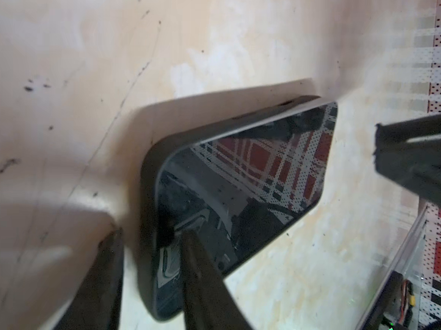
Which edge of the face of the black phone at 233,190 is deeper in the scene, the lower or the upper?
Lower.
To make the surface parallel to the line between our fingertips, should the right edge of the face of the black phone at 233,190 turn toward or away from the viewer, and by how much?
Turn it 34° toward the viewer.
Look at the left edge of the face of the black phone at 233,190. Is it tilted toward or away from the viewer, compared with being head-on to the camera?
Toward.
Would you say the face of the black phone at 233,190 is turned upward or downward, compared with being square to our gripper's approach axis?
Up.
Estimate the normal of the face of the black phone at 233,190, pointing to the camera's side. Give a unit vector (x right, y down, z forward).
[0.75, 0.30, -0.60]
